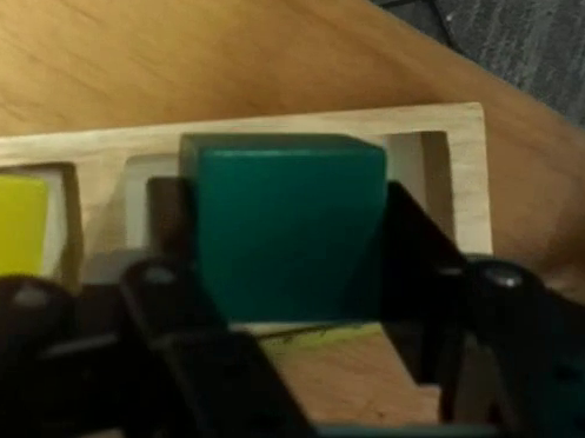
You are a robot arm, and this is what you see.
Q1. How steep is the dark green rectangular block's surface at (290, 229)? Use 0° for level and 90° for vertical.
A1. 16 deg

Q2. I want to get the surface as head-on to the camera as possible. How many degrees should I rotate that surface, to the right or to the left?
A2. turn it 14 deg to the left

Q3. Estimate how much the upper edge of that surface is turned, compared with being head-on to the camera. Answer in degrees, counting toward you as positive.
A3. 13

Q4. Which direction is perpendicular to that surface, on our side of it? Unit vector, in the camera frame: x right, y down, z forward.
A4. x=0.24, y=0.20, z=-0.95

